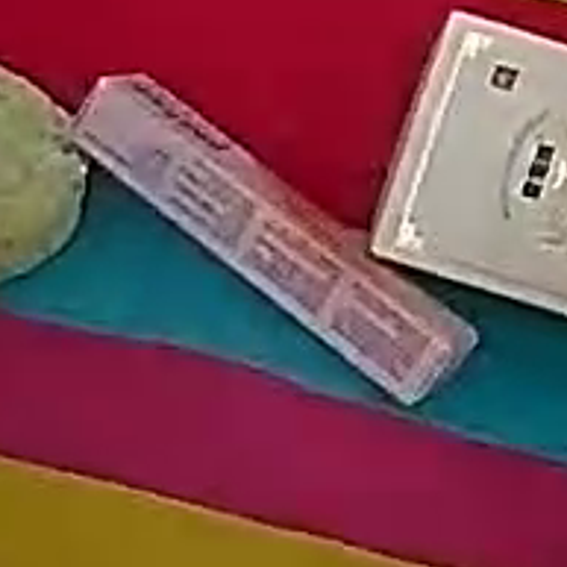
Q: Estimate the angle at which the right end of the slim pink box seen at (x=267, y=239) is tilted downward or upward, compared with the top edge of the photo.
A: 39° down
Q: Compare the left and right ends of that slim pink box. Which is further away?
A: Left
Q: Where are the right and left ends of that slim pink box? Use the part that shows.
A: (x=446, y=384) and (x=88, y=94)
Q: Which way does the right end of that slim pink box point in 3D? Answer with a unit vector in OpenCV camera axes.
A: (0.75, 0.61, -0.25)
